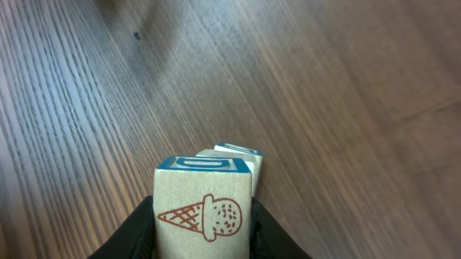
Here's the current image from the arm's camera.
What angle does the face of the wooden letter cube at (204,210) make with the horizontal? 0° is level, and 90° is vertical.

6 degrees

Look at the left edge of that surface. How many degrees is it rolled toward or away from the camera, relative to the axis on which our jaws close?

4 degrees away

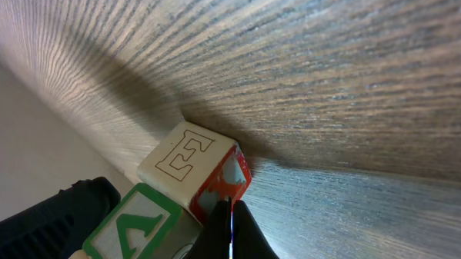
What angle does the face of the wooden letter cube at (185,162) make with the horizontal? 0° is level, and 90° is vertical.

89 degrees

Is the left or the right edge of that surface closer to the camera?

right

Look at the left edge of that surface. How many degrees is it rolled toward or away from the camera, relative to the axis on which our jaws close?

16 degrees away

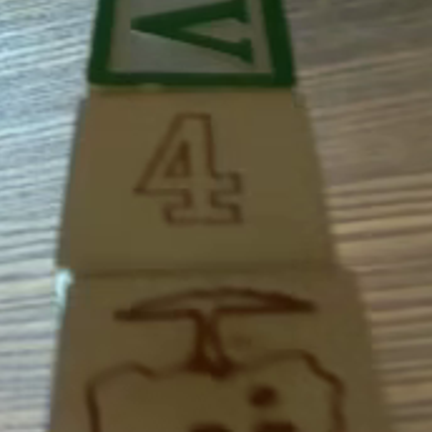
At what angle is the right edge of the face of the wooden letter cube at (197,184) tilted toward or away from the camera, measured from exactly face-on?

1 degree away

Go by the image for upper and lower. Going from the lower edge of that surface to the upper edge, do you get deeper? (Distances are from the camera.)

yes

